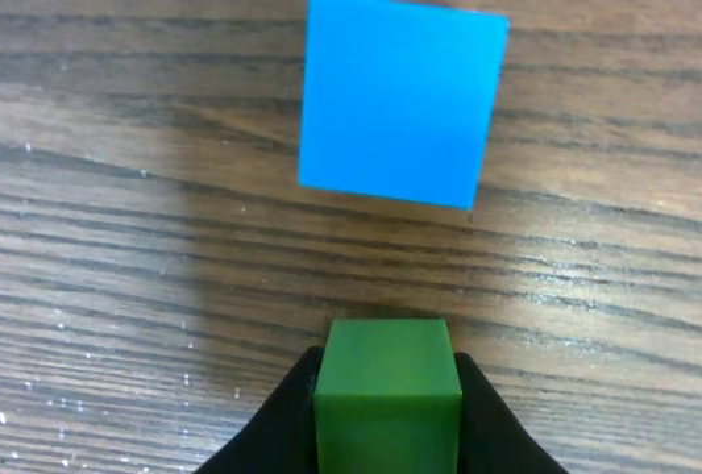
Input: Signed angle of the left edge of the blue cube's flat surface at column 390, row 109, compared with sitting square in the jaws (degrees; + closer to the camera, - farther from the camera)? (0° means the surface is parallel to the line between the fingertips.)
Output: -3
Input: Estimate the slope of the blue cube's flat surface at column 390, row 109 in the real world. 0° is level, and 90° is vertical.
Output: 3 degrees
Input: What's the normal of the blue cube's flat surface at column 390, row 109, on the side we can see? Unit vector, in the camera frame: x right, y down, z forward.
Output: [-0.15, 0.26, -0.96]
